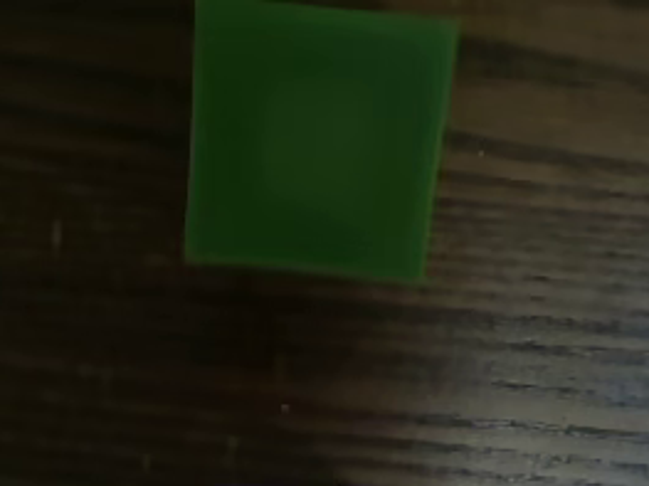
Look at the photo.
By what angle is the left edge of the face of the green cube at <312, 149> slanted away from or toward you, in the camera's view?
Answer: 3 degrees toward me
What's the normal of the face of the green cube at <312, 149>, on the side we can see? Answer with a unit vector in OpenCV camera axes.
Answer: [0.06, 0.14, -0.99]
